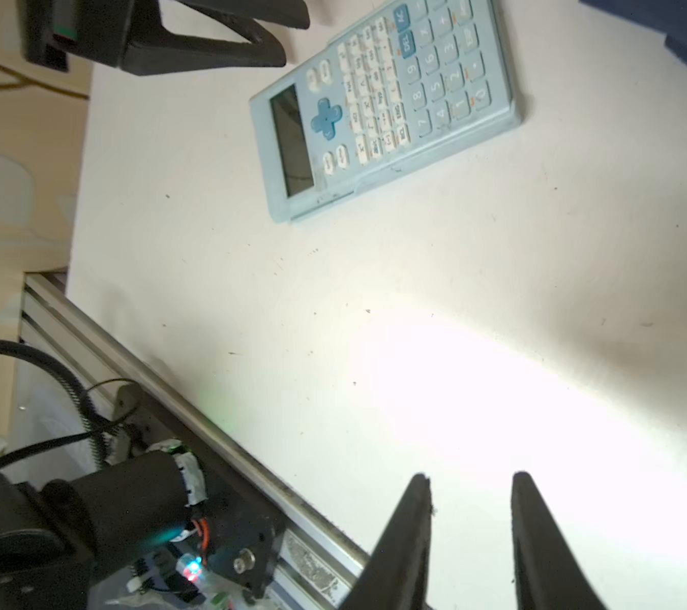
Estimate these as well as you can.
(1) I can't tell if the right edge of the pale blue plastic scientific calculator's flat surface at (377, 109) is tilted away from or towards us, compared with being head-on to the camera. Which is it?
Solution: Towards
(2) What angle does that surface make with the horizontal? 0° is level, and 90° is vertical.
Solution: 2 degrees
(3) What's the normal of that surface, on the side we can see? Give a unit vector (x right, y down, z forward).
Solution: x=-0.69, y=0.08, z=-0.72
